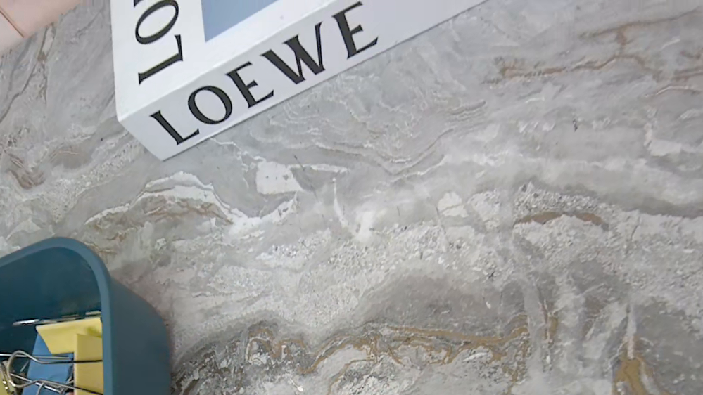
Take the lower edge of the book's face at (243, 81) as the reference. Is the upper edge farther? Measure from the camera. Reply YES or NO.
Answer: NO
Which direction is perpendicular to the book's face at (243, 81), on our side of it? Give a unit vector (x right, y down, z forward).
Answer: (0.16, 0.80, -0.58)
